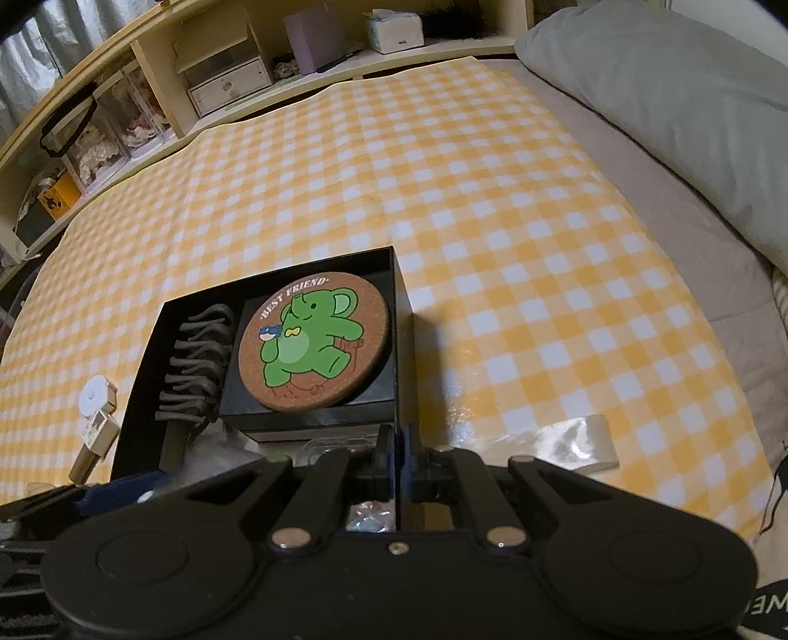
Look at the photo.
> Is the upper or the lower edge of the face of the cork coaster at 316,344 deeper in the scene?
upper
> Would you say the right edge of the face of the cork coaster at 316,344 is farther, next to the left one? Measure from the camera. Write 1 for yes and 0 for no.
0
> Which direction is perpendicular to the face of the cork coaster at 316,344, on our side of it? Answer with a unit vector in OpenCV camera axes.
(-0.23, -0.58, -0.78)
